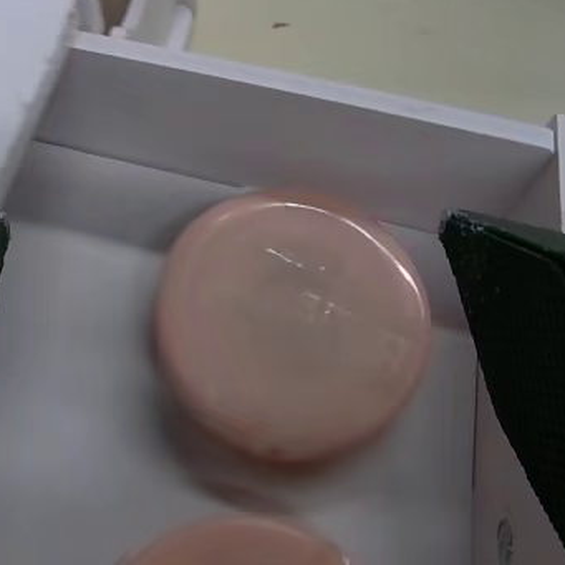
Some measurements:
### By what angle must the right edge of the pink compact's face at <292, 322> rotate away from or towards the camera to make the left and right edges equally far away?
Turn it towards the camera by 7°

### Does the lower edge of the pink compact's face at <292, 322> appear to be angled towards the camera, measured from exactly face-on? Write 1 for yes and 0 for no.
1

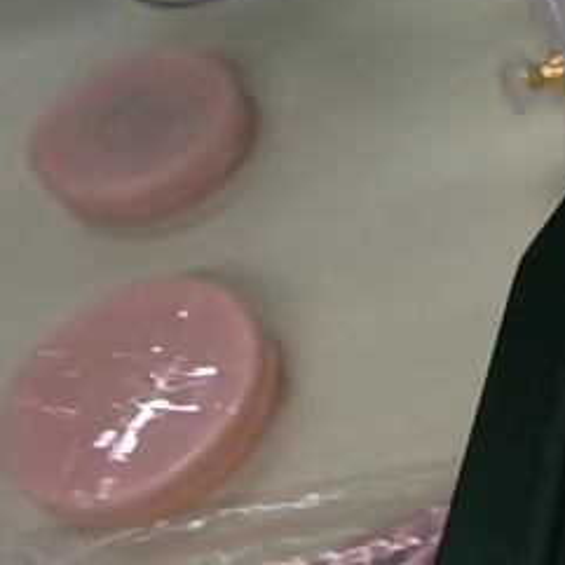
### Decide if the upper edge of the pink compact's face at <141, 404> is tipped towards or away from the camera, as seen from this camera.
Away

